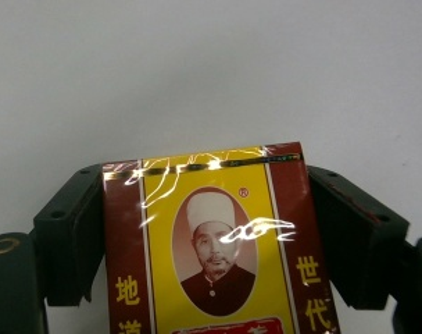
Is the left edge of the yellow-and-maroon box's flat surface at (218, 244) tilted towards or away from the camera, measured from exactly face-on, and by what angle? towards by 7°
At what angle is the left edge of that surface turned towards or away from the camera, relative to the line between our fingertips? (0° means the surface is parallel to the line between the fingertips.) away by 1°
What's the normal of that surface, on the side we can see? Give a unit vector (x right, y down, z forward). [0.10, -0.26, -0.96]
